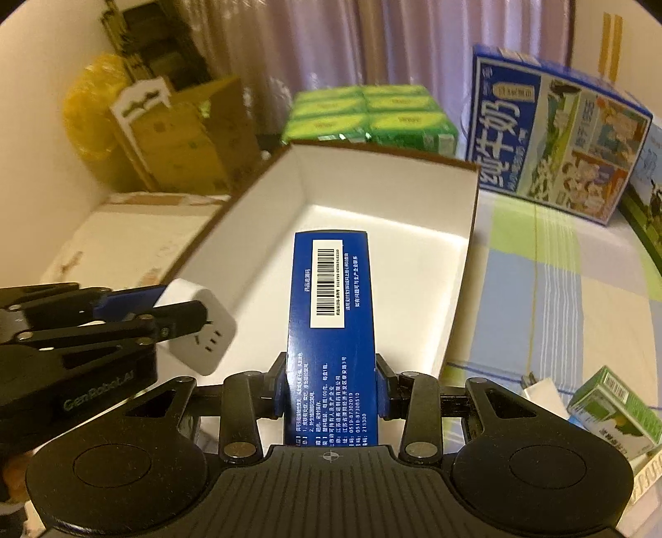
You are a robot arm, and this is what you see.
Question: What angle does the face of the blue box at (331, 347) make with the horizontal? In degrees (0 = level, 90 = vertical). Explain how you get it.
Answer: Normal (right, down, forward): x=-0.03, y=-0.53, z=-0.85
Up: x=-0.13, y=-0.61, z=-0.79
Result: 8 deg.

